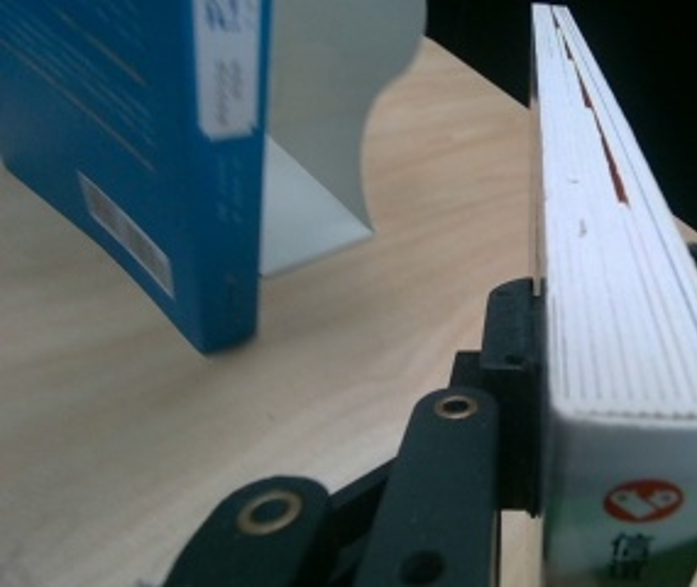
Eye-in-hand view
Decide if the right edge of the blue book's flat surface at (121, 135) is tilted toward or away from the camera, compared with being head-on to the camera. toward
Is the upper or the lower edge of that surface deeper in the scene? lower
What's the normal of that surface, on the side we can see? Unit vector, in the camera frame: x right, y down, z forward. (-0.74, 0.43, -0.52)
